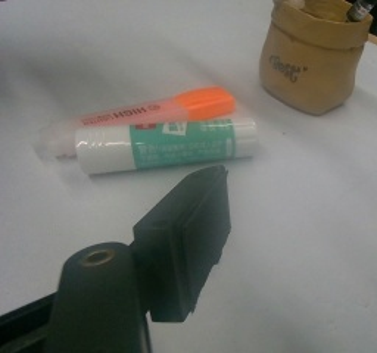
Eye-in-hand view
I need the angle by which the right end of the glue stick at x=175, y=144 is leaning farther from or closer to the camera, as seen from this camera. farther from the camera by 2°
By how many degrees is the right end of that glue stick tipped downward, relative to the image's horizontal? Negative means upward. -5
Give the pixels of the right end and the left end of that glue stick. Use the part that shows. x=257, y=136 and x=76, y=153
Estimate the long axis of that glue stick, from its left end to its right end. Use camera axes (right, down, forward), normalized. [0.99, -0.14, 0.05]
